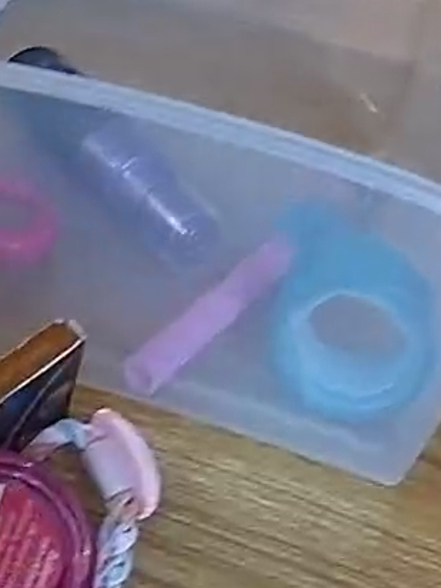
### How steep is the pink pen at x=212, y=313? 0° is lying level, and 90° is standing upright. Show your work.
Ends: right x=296, y=238; left x=127, y=388
Axis, left to right (right, down, forward): x=0.63, y=-0.55, z=-0.56
Up: x=0.23, y=-0.78, z=-0.59
Result: 63°

